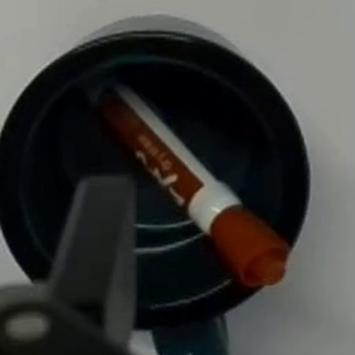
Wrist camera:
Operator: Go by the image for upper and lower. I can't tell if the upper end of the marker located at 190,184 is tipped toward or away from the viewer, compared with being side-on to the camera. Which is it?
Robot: away from the viewer
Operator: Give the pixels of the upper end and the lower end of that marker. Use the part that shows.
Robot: 100,88 and 280,280
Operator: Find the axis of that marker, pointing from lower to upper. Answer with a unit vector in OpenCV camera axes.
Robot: (-0.56, -0.60, 0.58)
